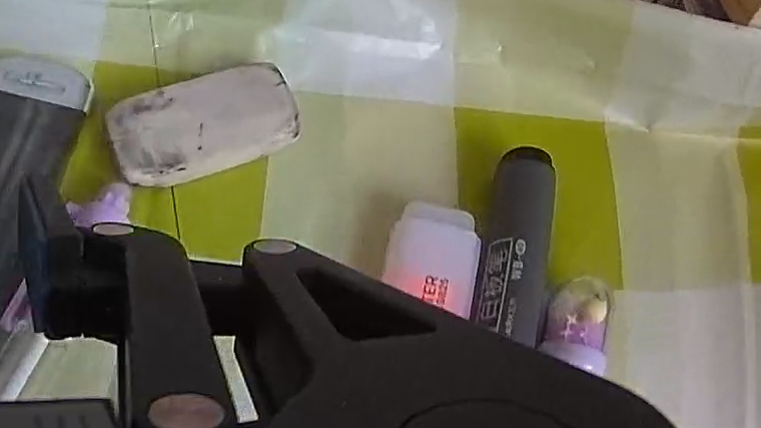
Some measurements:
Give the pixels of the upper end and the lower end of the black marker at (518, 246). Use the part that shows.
(528, 147) and (503, 345)

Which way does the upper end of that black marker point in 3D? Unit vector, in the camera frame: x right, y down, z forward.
(0.17, -0.88, 0.44)

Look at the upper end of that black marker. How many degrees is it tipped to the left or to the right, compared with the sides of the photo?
to the right by 7 degrees

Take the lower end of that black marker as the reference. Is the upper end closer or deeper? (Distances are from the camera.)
deeper

